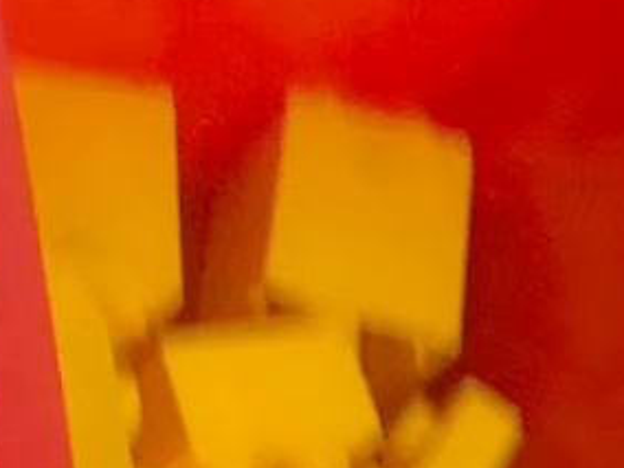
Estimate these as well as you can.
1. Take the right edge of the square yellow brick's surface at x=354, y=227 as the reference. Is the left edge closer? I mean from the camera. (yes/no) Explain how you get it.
Normal (right, down, forward): [0.41, -0.52, -0.75]
Result: yes
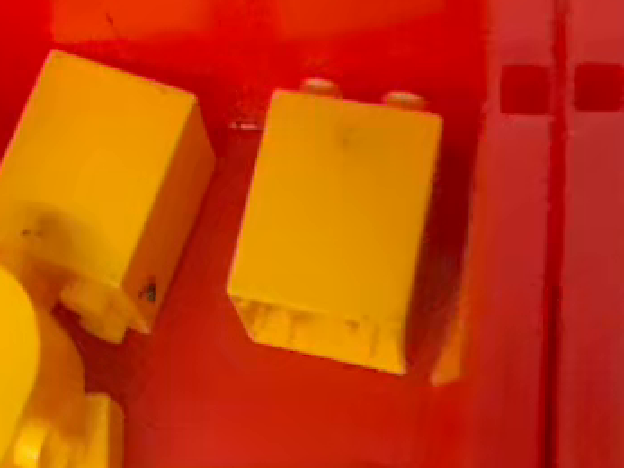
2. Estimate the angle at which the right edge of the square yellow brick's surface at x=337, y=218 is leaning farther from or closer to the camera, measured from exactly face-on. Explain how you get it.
Normal (right, down, forward): [-0.11, -0.34, -0.94]
Result: 5 degrees closer to the camera
